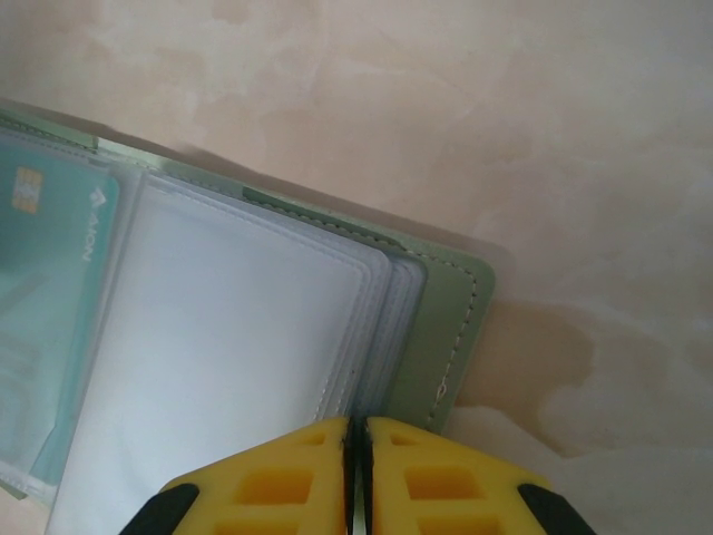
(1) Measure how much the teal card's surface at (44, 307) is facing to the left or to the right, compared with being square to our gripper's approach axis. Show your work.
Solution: Normal (right, down, forward): x=-0.23, y=0.06, z=-0.97
Fingers: x=0.00, y=-0.42, z=0.91
Result: 15 degrees left.
